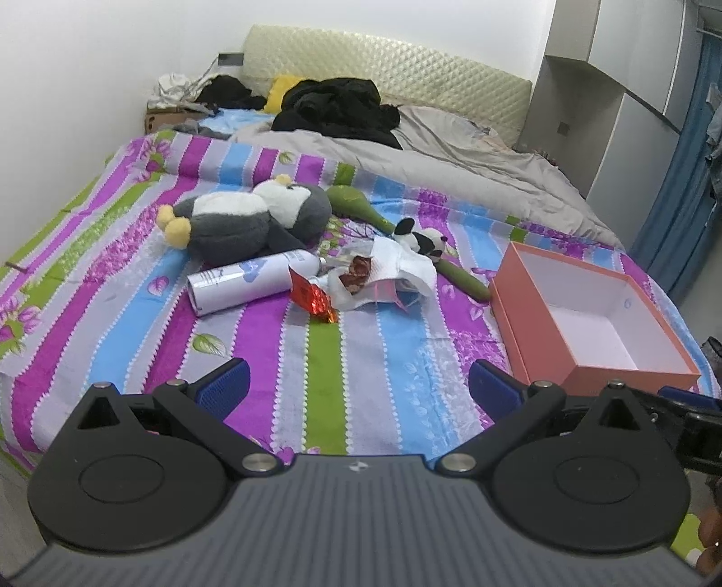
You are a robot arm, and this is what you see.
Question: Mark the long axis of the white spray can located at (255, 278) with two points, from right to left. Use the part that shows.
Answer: (321, 256) and (190, 302)

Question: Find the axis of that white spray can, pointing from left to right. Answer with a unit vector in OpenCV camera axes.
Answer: x=0.73, y=-0.32, z=0.60

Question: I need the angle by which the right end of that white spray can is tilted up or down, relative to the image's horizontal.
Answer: 19° up.

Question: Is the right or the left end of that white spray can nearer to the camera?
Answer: Left.

